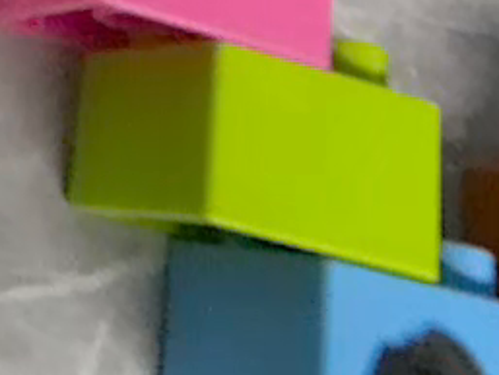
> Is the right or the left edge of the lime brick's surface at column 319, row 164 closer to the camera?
the left edge
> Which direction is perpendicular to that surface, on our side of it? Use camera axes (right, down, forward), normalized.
x=0.52, y=0.00, z=-0.85
